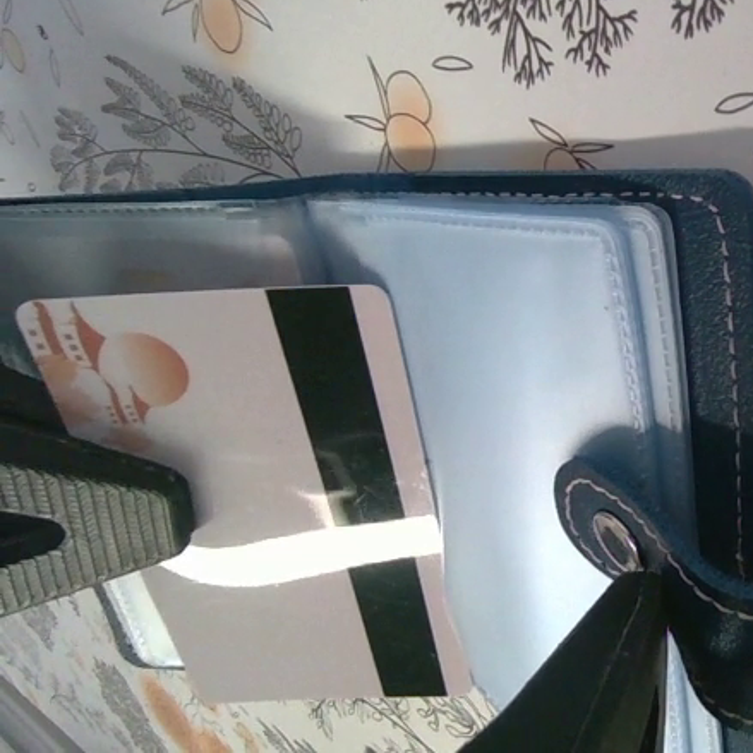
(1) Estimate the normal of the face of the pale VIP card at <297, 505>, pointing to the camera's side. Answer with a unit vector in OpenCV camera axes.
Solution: x=-0.37, y=0.43, z=-0.82
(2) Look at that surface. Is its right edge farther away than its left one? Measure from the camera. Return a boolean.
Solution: false
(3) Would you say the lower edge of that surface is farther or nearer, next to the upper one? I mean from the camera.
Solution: farther
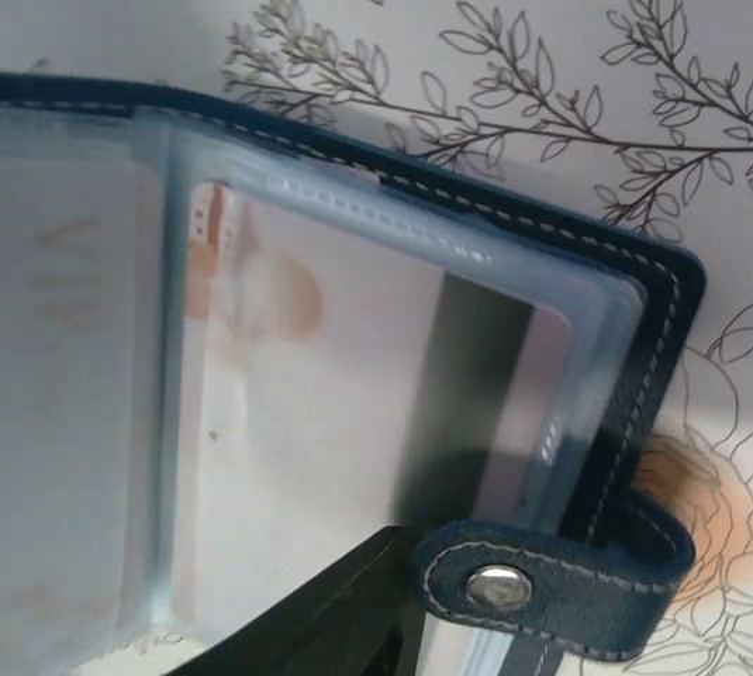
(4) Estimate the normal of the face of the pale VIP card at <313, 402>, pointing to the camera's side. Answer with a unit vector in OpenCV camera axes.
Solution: x=-0.48, y=0.32, z=-0.82
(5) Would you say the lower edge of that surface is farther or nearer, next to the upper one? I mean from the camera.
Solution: farther
